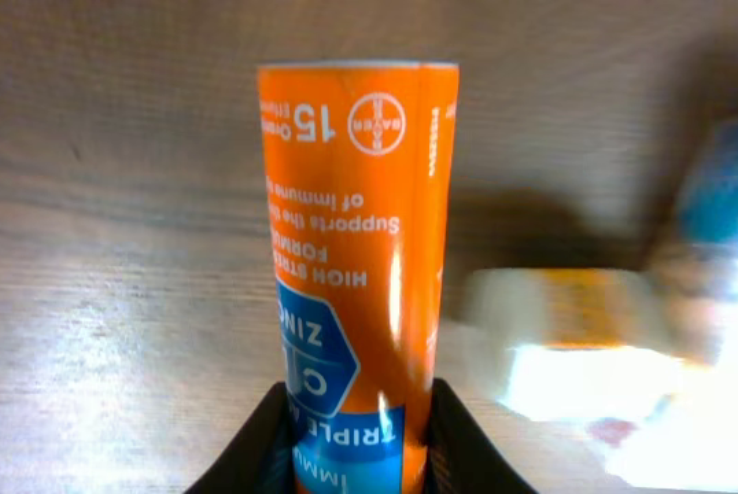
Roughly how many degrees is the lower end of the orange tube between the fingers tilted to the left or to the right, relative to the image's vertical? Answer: 0 degrees
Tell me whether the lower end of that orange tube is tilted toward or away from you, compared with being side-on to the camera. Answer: Away
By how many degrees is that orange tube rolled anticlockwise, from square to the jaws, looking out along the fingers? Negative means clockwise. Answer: 1
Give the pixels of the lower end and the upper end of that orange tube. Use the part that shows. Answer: (358, 493) and (356, 62)
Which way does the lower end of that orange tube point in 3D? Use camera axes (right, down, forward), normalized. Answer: (0.00, 0.95, 0.32)
